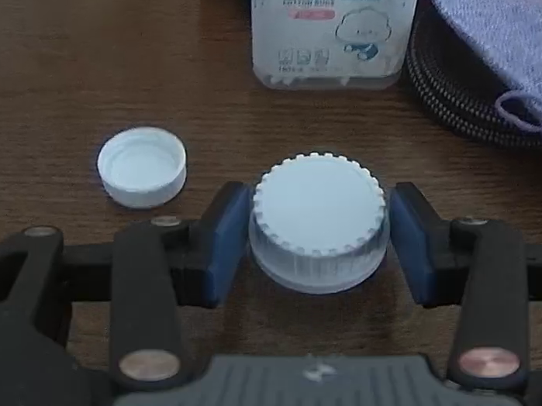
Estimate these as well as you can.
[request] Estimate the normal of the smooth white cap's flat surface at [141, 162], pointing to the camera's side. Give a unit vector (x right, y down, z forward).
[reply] (0.03, -0.64, -0.76)
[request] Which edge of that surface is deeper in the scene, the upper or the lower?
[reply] upper
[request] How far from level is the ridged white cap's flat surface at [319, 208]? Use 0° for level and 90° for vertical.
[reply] 4°
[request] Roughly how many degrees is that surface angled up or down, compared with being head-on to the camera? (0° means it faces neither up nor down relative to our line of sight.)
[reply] up by 38°
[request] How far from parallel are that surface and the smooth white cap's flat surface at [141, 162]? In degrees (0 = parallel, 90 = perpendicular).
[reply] 5°
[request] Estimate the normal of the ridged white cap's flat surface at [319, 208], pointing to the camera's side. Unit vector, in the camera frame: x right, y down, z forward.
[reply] (-0.04, -0.62, -0.79)
